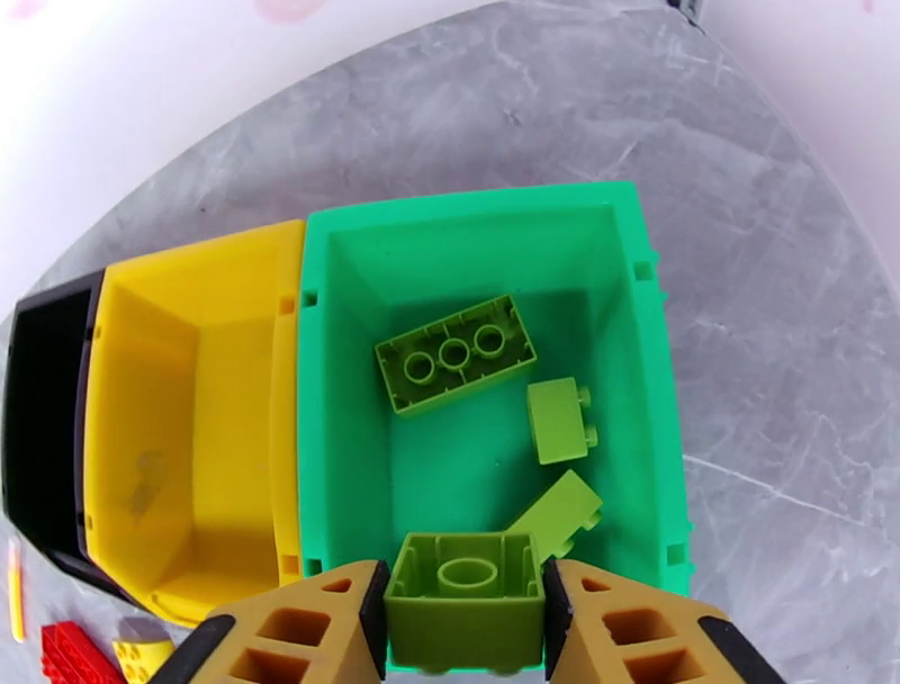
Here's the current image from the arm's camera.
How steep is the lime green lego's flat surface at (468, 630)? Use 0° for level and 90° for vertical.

18°

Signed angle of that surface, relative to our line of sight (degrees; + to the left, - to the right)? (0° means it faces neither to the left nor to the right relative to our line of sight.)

3

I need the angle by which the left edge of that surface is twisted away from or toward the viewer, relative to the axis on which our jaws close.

away from the viewer by 3°

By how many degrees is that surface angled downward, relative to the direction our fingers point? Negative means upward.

-25

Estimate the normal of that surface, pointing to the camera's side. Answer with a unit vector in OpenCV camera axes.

x=-0.08, y=0.04, z=-1.00

